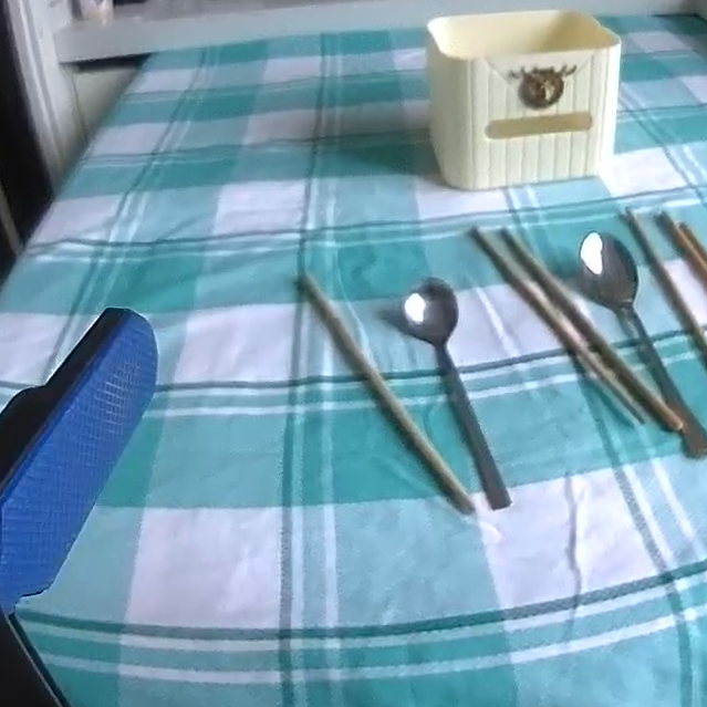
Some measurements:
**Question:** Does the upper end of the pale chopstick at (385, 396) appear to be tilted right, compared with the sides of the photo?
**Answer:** no

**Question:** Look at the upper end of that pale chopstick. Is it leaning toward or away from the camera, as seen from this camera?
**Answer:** away from the camera

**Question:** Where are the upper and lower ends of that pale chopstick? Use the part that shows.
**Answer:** (301, 274) and (473, 513)

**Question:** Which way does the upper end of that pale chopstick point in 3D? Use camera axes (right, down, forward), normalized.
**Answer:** [-0.40, -0.60, 0.69]

